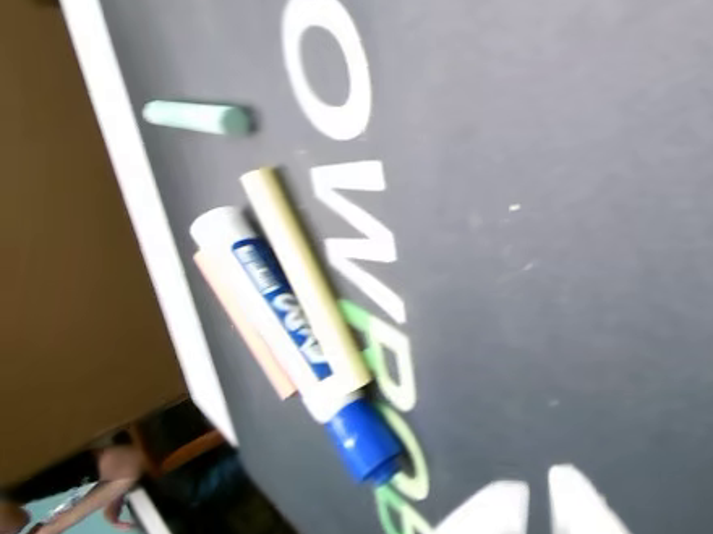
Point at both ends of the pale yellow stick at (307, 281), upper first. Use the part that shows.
(253, 171) and (359, 387)
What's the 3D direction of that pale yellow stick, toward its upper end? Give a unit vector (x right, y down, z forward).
x=-0.43, y=-0.90, z=0.03
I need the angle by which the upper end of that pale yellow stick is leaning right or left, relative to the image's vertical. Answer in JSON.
{"direction": "left", "degrees": 26}
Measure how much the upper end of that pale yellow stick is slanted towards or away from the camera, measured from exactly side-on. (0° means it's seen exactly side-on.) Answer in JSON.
{"direction": "away", "degrees": 3}
